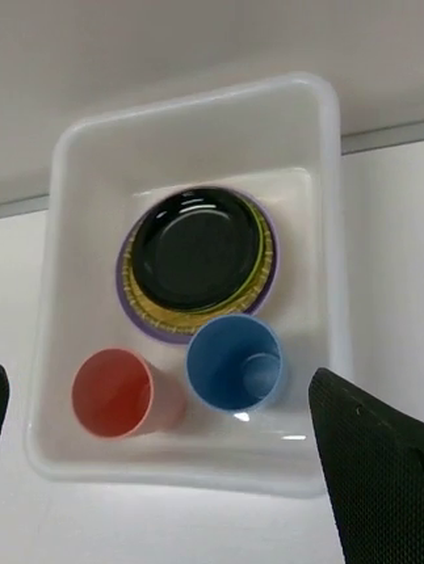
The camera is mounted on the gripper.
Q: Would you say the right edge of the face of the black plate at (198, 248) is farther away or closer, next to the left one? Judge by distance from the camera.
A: closer
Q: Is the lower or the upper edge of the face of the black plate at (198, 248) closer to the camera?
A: lower
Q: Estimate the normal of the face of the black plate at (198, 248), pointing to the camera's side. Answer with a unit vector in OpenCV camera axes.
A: (-0.31, -0.32, -0.90)
